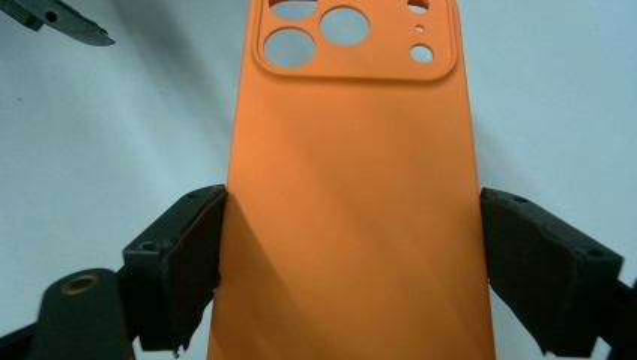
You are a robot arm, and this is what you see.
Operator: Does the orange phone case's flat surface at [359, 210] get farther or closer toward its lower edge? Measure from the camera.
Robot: Closer.
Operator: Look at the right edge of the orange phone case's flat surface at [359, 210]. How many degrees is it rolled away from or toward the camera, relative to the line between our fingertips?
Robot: Toward by 2°.
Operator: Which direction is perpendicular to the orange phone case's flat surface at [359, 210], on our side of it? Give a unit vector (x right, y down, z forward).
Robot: x=-0.03, y=-0.26, z=-0.97
